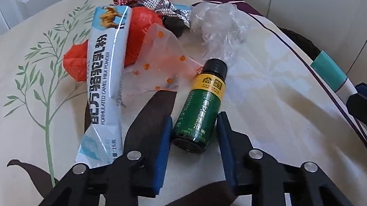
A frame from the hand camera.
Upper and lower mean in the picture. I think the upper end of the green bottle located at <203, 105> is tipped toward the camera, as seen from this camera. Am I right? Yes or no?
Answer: no
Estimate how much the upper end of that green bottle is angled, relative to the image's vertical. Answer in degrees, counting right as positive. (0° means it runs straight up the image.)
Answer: 19
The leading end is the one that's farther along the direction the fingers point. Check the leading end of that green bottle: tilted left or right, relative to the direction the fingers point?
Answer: right
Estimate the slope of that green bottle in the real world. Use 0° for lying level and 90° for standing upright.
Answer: 0 deg
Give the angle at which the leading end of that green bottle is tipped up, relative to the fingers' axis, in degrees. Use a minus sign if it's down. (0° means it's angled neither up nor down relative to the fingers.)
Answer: 33
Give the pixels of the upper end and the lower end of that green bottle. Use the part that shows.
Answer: <218, 59> and <186, 150>
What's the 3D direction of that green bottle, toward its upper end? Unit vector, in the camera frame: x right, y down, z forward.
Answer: [0.34, -0.80, 0.50]
